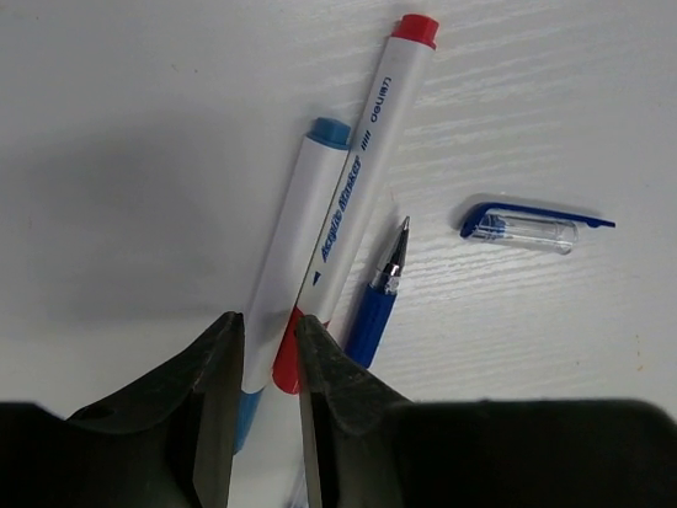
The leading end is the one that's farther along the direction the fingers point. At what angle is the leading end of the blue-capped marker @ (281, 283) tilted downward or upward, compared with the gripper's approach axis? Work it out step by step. Ends: upper (330, 118); lower (232, 450)
Axis, lower to upper (right, down, forward): (0.30, -0.91, -0.30)
Fingers: (-0.07, -0.76, 0.65)
Result: 61° up
